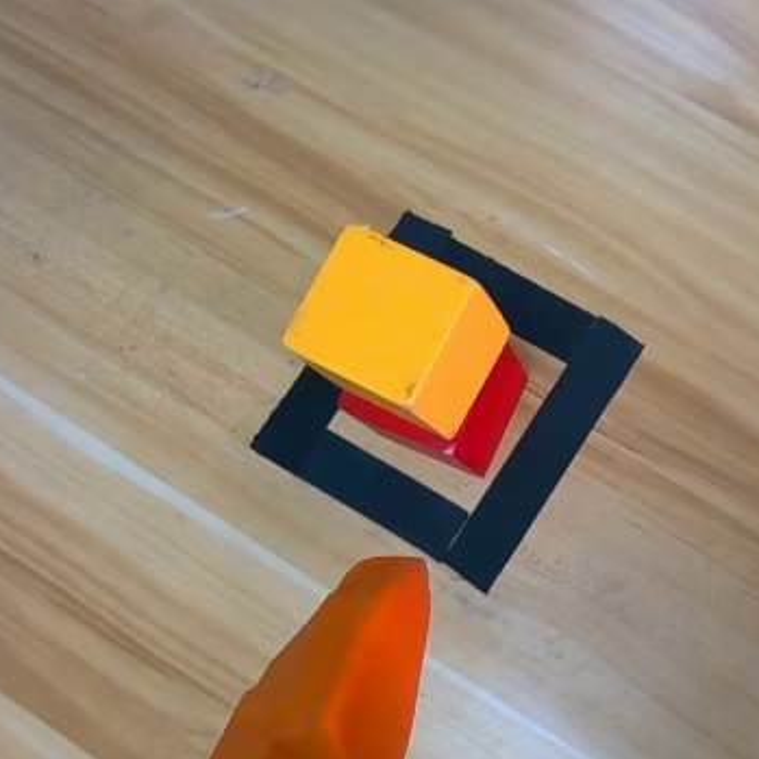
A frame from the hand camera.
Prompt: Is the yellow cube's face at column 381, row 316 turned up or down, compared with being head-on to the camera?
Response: Up.

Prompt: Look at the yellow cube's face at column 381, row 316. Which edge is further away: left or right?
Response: Left.

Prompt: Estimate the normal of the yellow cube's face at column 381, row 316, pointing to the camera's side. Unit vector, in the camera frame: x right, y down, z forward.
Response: [-0.35, -0.29, -0.89]

